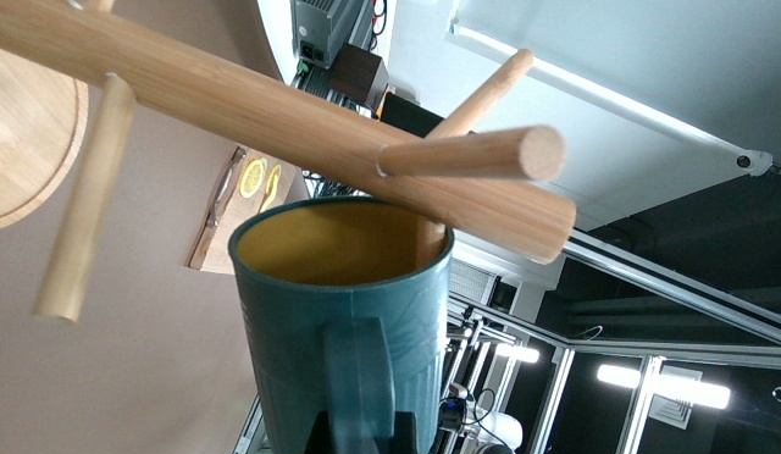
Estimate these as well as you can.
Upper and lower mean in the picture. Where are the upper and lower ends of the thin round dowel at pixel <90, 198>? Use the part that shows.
<126, 80> and <54, 318>
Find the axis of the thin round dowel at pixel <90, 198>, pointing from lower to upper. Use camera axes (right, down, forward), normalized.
x=0.03, y=-0.90, z=0.43
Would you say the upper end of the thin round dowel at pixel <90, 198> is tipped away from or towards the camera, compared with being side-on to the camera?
Away
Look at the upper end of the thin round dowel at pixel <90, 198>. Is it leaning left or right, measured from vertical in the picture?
Right
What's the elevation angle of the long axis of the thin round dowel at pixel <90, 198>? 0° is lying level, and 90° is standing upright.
17 degrees
